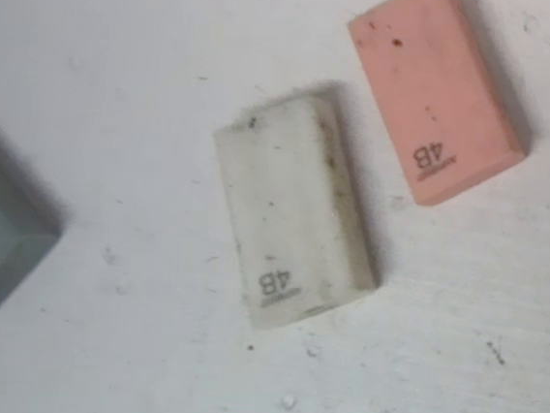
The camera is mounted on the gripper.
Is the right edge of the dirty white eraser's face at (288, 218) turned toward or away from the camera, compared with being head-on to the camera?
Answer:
Toward
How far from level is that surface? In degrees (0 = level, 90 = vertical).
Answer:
1 deg
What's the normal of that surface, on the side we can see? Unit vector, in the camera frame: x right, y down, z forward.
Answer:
x=-0.58, y=-0.10, z=-0.81
